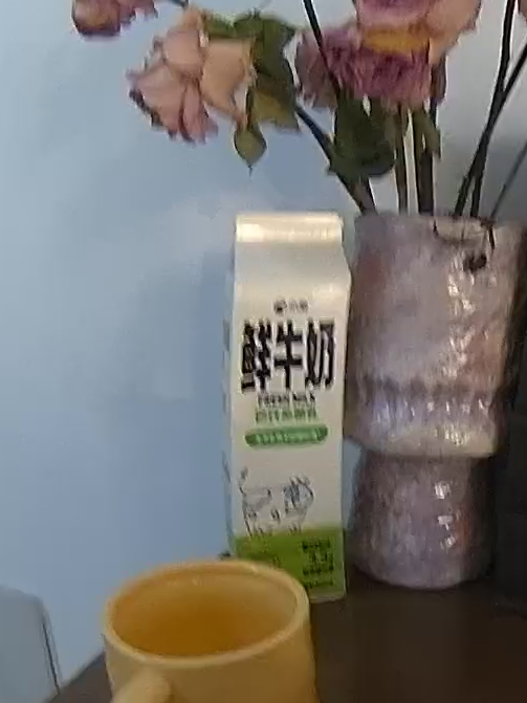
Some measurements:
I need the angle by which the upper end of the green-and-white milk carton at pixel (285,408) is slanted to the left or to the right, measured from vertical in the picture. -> to the right by 1°
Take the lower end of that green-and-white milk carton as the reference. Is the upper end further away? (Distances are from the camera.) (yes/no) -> no
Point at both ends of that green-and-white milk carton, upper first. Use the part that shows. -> (298,212) and (293,604)
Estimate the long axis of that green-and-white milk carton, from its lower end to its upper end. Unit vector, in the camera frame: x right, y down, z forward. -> (0.01, -0.99, -0.11)
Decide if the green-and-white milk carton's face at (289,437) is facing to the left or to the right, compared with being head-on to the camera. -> to the right
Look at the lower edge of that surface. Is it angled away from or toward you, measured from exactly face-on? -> away from me
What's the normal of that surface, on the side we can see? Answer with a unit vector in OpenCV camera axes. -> (0.14, 0.13, -0.98)
